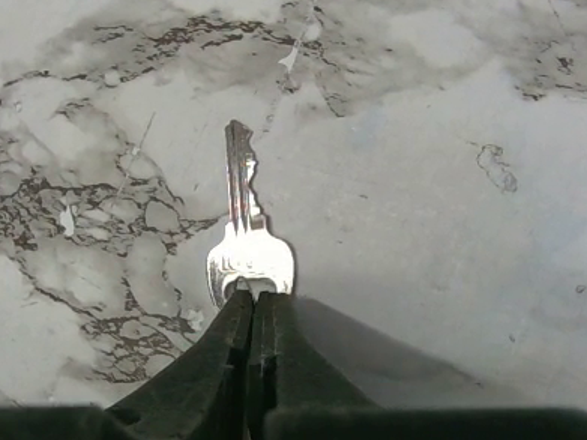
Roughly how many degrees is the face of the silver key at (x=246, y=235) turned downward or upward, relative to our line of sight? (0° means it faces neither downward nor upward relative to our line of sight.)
5 degrees up.

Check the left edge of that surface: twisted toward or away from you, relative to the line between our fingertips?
Away.

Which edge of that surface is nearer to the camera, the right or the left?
Right.

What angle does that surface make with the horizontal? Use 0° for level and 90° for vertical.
0 degrees.

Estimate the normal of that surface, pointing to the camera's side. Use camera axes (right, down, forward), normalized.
[-0.38, -0.10, -0.92]

